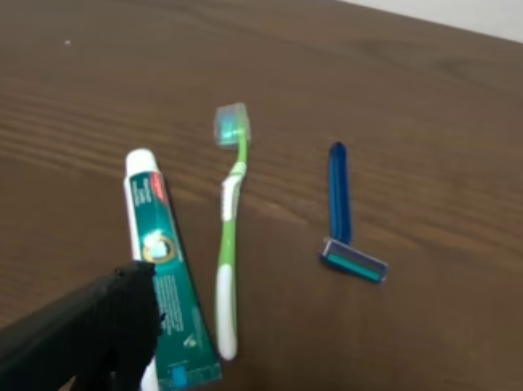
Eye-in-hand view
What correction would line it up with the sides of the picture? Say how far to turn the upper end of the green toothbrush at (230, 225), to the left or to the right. turn it 4° left
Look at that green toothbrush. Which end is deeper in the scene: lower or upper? upper
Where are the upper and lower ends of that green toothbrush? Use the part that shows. (238, 103) and (221, 360)
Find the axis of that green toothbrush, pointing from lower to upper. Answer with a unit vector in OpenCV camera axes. x=-0.01, y=-0.70, z=0.71
